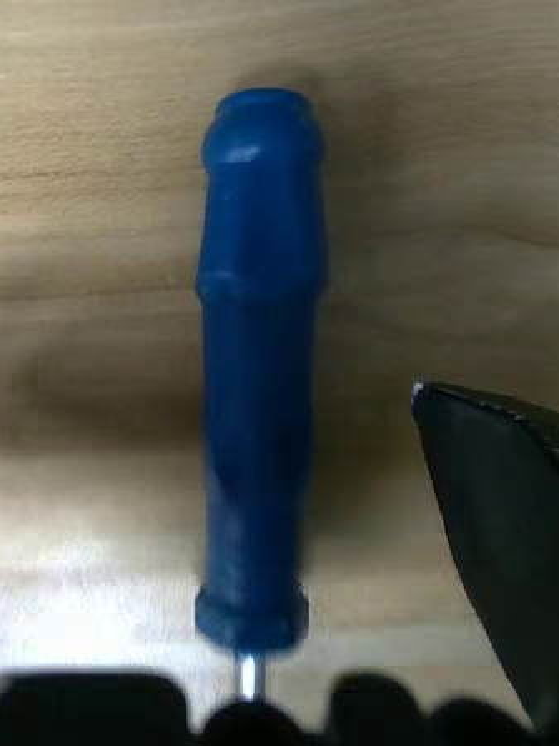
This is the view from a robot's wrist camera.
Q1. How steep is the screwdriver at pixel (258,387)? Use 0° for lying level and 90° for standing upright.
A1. 4°

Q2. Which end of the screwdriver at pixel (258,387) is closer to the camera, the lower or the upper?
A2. upper

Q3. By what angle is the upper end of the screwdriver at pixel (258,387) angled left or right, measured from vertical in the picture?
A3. right by 3°

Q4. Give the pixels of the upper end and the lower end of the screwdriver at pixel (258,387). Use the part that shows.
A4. (270,88) and (243,699)

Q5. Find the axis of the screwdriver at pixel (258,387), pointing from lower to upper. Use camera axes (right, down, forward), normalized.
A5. [0.05, -0.99, -0.09]

